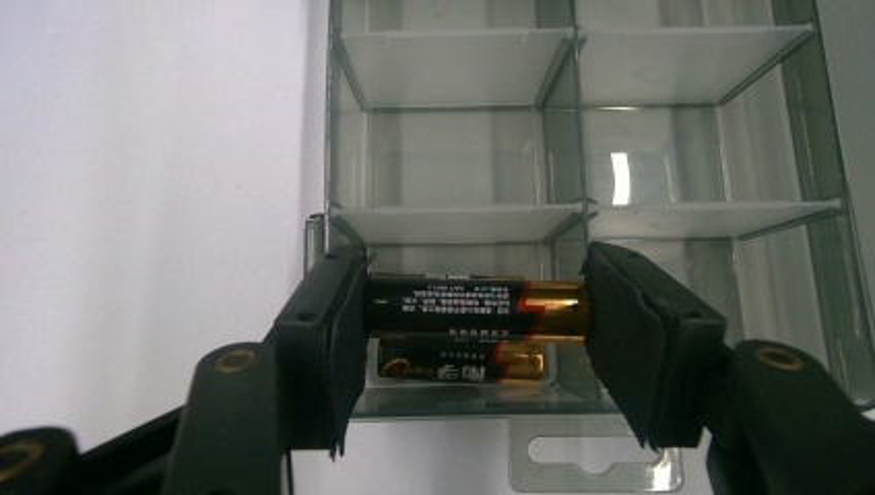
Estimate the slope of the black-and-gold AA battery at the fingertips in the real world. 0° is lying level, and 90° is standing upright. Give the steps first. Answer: Ends: left (365, 303); right (589, 315)
Axis, right to left (right, down, forward): x=-1.00, y=-0.05, z=0.03
Up: x=-0.01, y=-0.16, z=-0.99
Result: 0°
